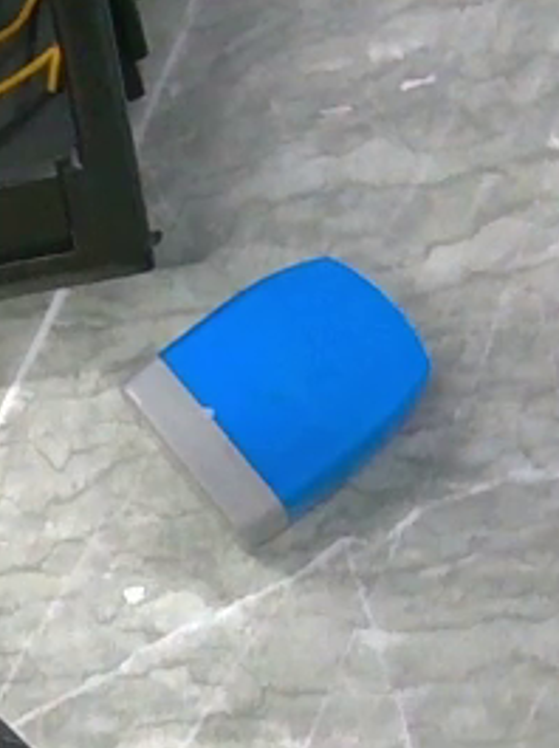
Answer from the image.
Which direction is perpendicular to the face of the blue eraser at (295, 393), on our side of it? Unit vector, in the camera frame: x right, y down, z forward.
(-0.01, -0.34, -0.94)
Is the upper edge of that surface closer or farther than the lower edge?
farther
